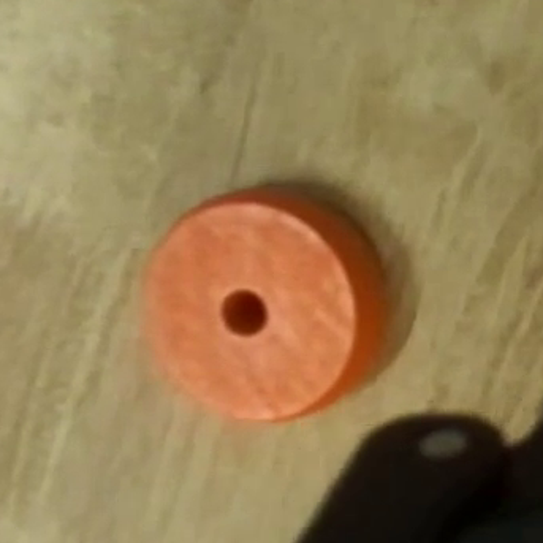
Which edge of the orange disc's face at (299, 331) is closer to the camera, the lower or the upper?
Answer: upper
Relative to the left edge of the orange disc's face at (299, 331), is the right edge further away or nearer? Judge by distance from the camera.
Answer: nearer
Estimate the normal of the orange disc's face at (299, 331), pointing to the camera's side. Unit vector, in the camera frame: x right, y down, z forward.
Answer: x=-0.51, y=0.19, z=-0.84
